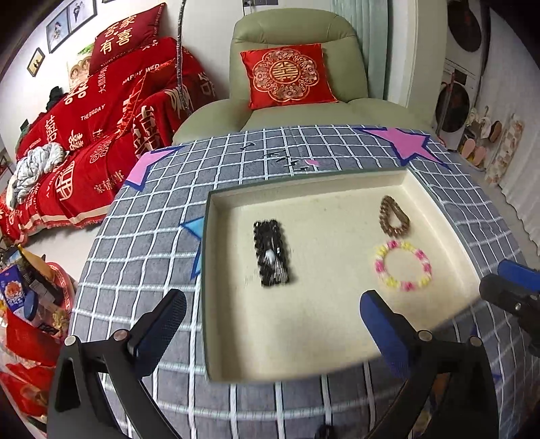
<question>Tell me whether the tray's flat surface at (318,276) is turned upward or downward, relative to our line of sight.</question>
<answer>up</answer>
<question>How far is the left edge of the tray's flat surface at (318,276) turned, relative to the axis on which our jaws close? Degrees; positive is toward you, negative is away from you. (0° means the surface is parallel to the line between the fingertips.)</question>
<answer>-5</answer>
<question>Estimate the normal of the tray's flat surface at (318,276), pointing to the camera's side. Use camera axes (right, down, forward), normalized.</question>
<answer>(-0.08, -0.66, -0.75)</answer>
